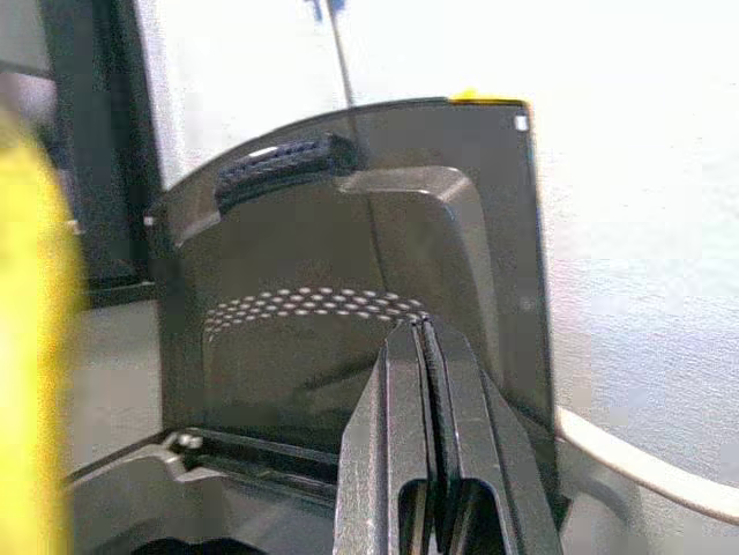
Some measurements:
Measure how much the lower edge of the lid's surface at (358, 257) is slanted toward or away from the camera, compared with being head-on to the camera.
away from the camera by 7°

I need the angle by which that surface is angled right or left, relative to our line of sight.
left by 36°

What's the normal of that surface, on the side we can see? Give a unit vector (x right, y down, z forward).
x=-0.57, y=0.14, z=-0.81

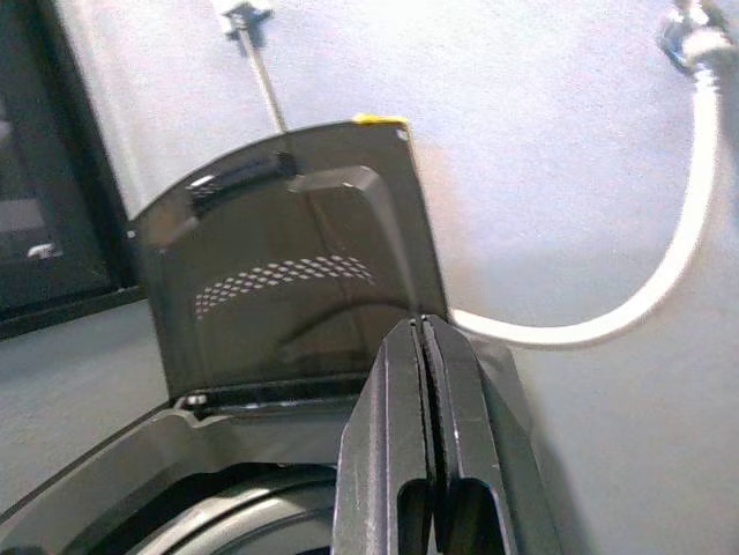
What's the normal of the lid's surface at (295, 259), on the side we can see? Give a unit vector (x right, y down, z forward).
x=-0.44, y=0.26, z=-0.86

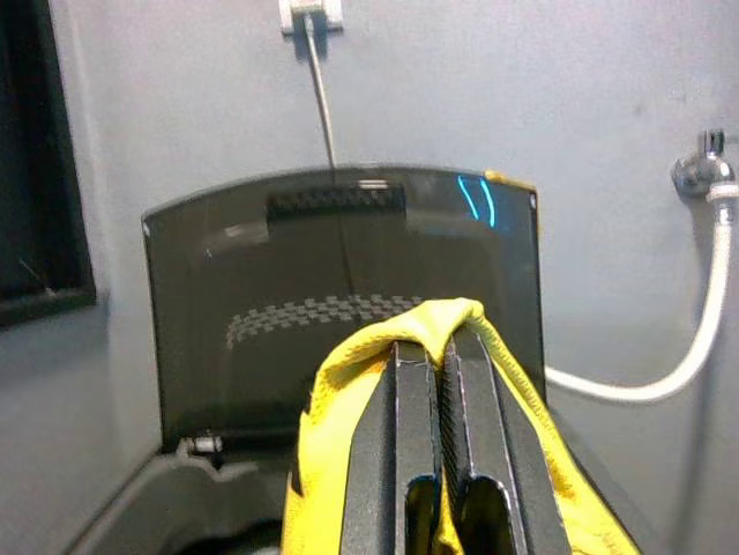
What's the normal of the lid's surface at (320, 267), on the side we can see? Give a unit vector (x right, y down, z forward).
x=-0.11, y=0.10, z=-0.99

